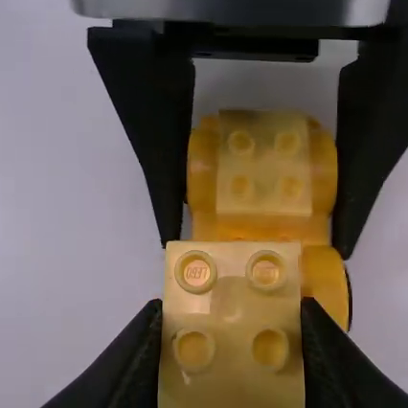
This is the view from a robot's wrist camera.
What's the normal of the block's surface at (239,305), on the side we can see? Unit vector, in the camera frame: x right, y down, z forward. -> (-0.04, -0.26, -0.96)
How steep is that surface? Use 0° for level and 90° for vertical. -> 3 deg
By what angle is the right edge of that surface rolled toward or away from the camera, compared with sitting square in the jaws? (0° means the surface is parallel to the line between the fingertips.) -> away by 2 deg
